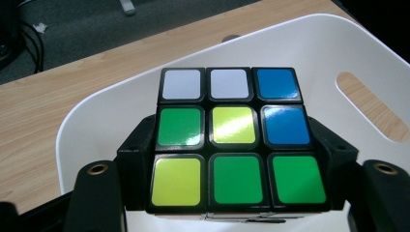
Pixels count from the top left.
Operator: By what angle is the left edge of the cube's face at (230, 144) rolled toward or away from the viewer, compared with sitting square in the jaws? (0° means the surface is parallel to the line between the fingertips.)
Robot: 0°
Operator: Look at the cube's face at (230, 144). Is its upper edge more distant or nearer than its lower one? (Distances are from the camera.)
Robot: More distant
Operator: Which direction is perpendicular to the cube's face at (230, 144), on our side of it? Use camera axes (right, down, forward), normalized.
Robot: (-0.01, -0.51, -0.86)
